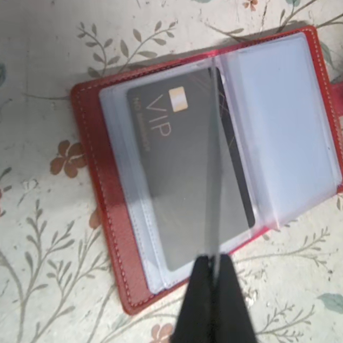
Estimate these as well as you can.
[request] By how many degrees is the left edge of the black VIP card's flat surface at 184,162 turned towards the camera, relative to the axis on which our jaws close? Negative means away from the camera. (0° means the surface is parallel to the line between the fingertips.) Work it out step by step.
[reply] Normal (right, down, forward): [0.34, 0.13, -0.93]
Line between the fingertips: [1.00, 0.01, -0.09]
Result: 25
